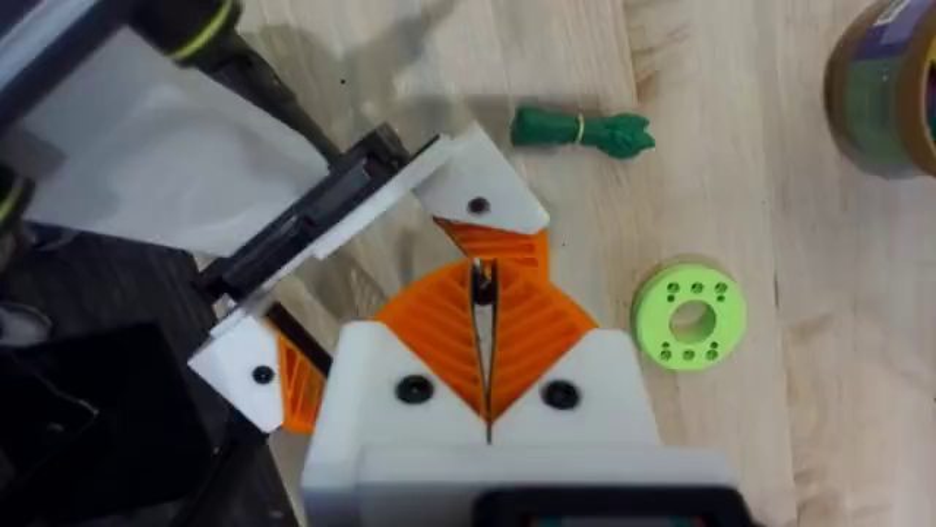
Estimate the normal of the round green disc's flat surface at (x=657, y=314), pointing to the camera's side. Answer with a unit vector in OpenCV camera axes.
(0.03, 0.26, -0.97)
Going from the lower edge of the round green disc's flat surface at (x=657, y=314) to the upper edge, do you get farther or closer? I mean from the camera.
closer
